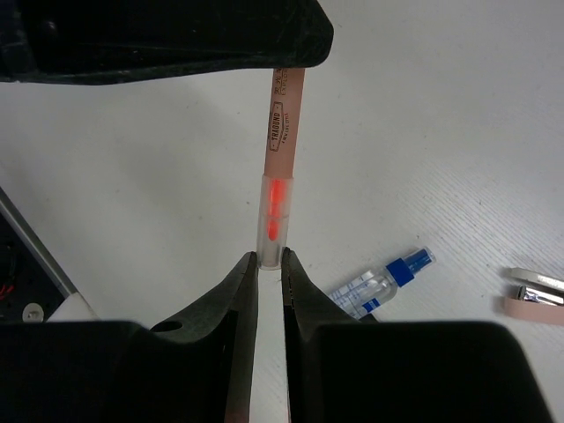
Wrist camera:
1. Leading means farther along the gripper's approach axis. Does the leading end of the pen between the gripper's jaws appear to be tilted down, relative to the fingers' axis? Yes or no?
no
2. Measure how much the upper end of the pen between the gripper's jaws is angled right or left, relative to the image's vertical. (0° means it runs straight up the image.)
6° right
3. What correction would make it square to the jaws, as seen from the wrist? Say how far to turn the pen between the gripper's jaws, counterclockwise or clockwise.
turn it 8° counterclockwise
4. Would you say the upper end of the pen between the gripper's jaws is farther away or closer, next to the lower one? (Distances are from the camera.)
closer
